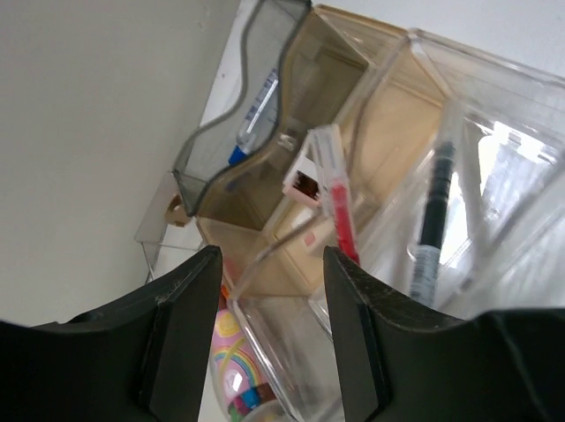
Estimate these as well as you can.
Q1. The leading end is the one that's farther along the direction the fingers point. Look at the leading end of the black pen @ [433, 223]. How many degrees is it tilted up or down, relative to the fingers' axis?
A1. 14 deg up.

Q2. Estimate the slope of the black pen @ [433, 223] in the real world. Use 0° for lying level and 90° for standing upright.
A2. 19 deg.

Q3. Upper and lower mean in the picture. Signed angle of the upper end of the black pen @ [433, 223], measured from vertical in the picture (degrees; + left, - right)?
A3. -10

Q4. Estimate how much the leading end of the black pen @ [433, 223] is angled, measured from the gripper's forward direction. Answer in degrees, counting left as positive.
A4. -20

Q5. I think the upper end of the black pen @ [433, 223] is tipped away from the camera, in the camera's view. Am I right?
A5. Yes.

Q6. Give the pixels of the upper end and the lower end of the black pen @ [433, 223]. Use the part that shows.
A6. [447, 141] and [419, 304]

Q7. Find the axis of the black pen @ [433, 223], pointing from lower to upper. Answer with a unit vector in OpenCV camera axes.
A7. x=0.32, y=-0.86, z=0.40

